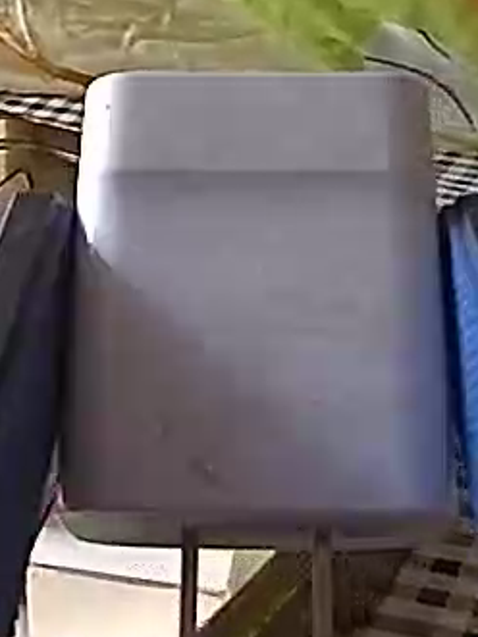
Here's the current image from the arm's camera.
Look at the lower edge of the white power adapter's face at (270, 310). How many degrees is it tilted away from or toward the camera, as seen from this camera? 16° toward the camera.
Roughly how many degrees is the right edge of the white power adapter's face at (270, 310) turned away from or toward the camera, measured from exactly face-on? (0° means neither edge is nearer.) 1° toward the camera.
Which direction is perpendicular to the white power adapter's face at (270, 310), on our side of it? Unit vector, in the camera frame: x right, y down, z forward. [-0.04, -0.27, -0.96]
